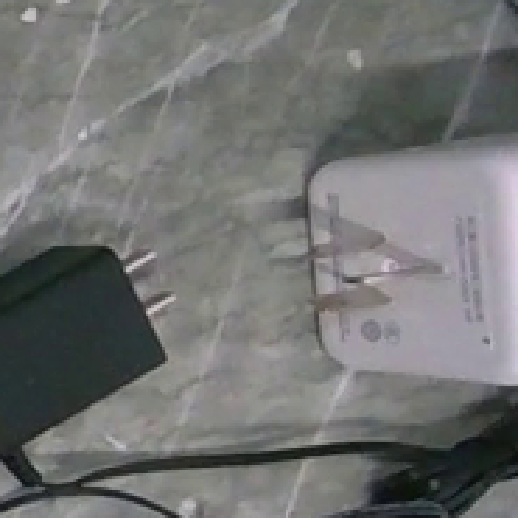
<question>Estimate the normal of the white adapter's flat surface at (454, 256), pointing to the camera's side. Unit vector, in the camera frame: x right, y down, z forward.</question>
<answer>x=-0.76, y=0.13, z=-0.64</answer>
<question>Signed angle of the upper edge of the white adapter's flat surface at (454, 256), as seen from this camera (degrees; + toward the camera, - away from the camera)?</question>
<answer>11</answer>
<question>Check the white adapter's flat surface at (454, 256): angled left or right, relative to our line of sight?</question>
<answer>left</answer>
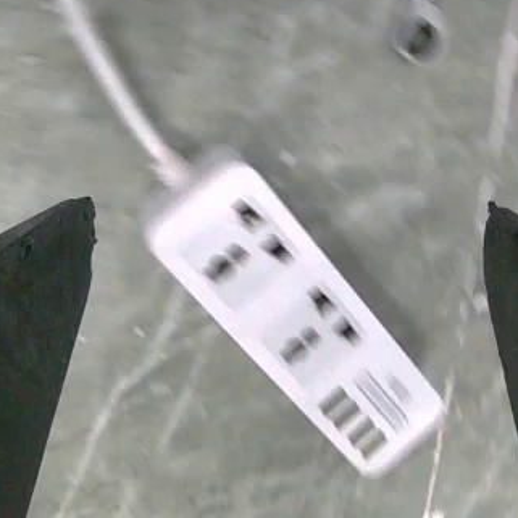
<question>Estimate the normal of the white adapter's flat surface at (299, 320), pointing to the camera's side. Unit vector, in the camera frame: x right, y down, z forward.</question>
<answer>x=0.25, y=0.36, z=-0.90</answer>
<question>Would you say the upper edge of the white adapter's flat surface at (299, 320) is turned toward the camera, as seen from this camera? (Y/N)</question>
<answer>Y</answer>
